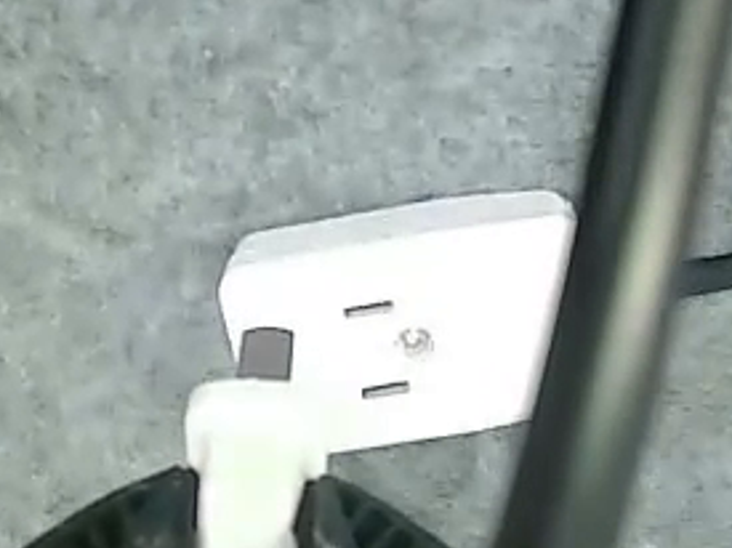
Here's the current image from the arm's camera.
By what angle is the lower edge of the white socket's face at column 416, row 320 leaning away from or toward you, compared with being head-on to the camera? 23 deg away from me
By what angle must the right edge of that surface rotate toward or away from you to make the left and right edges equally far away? turn it 2 deg toward me
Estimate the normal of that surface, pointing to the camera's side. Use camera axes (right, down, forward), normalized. [0.00, 0.36, -0.93]
